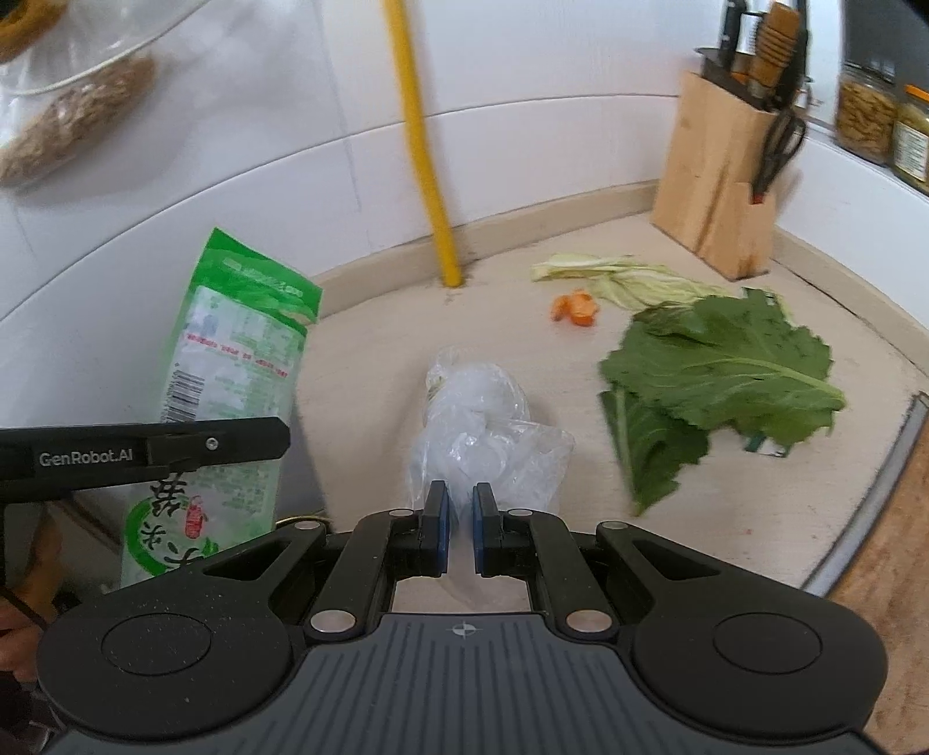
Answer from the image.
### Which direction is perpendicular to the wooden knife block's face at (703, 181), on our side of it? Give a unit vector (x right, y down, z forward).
(-0.95, 0.29, -0.14)

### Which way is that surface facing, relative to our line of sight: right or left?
left

